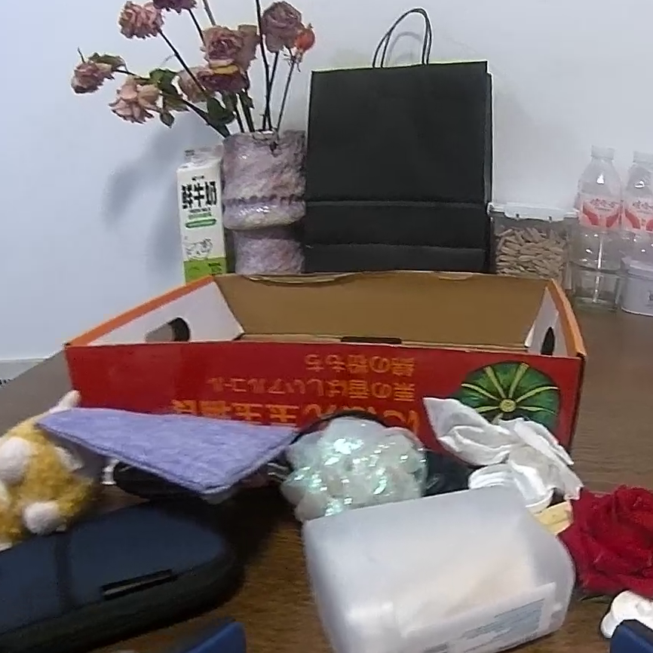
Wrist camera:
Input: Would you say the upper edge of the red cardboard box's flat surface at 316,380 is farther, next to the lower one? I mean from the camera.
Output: No.
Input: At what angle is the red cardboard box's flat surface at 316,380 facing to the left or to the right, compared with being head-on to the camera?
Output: To the left by 18°.
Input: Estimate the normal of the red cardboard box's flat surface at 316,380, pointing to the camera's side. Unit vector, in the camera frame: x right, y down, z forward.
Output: x=-0.28, y=0.29, z=-0.91
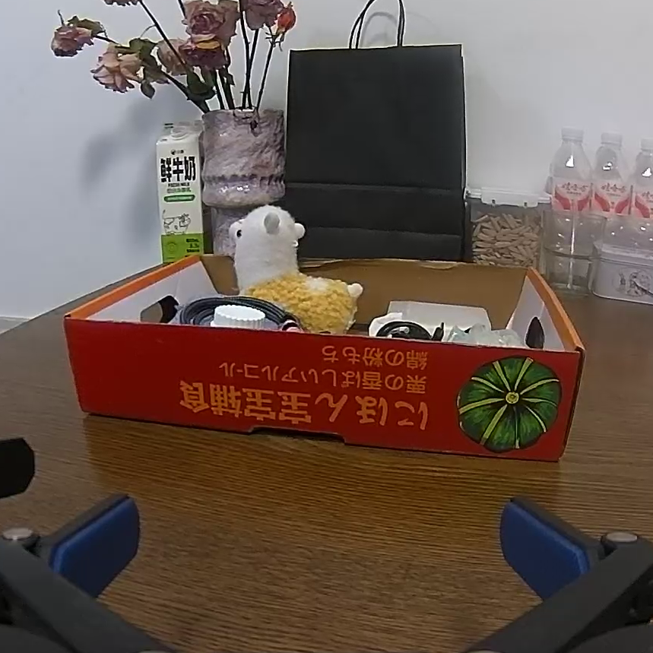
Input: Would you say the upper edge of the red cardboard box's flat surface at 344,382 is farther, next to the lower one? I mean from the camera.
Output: No.
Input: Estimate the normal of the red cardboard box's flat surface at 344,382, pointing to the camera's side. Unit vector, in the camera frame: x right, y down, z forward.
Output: x=-0.21, y=0.35, z=-0.91
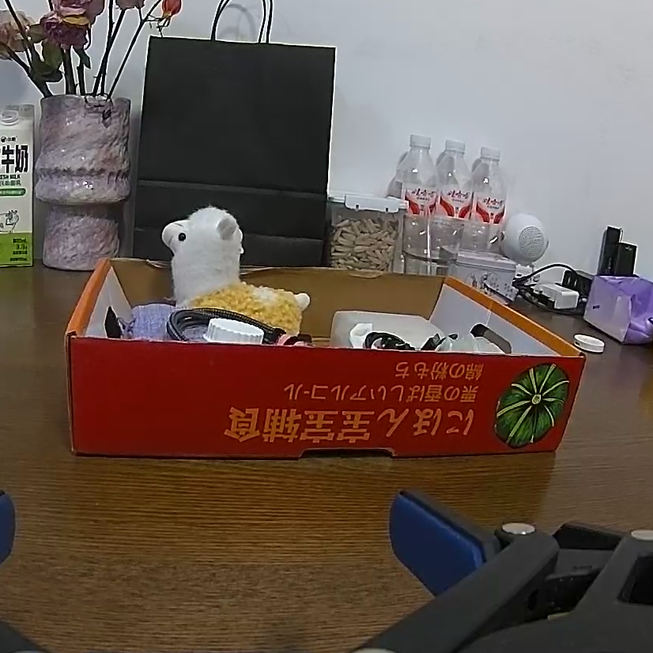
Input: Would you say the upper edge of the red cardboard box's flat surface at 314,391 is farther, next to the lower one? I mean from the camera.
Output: No.
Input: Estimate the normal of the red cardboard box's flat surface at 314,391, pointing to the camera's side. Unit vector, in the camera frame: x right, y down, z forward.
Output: x=0.25, y=0.35, z=-0.90
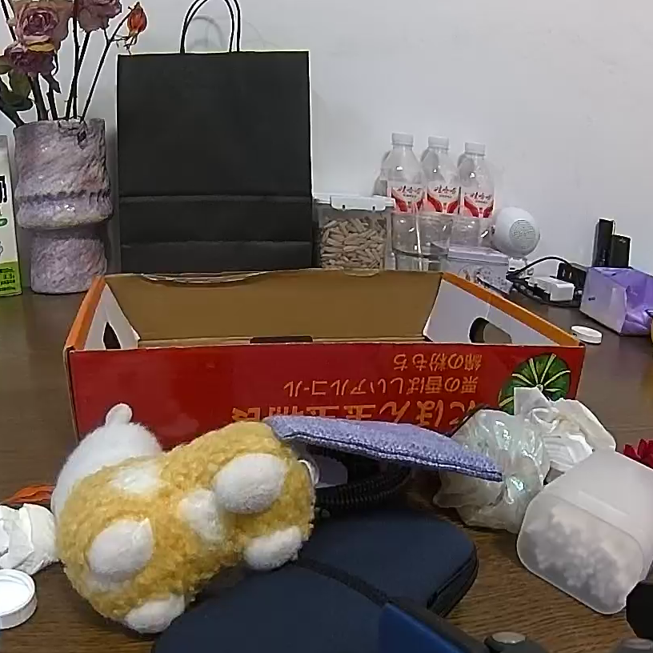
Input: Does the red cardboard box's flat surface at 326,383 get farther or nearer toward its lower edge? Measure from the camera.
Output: Farther.
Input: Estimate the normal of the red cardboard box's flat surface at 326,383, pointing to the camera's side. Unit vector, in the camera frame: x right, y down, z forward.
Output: x=0.27, y=0.32, z=-0.91
